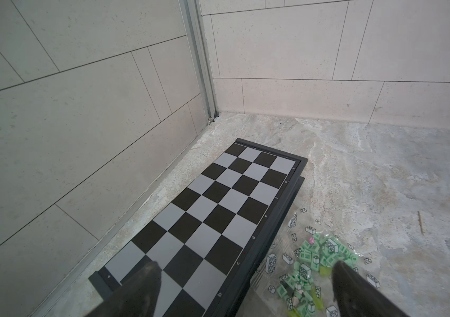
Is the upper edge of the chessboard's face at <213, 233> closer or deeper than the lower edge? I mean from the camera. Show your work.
Normal (right, down, forward): x=-0.15, y=-0.77, z=-0.62
Result: deeper
